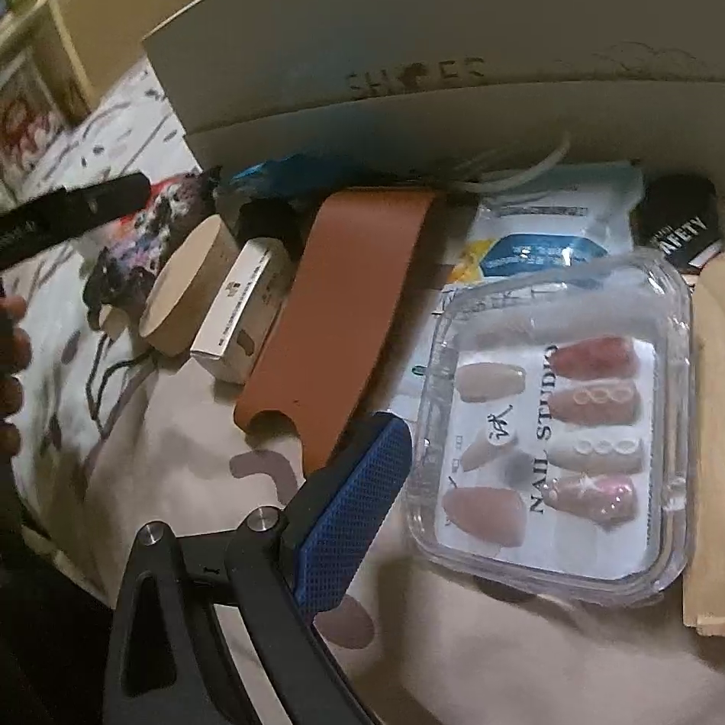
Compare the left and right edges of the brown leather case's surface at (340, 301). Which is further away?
The left edge
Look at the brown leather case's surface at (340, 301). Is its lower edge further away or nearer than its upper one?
Nearer
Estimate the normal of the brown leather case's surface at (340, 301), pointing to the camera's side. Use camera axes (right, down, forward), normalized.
(-0.44, -0.32, -0.84)
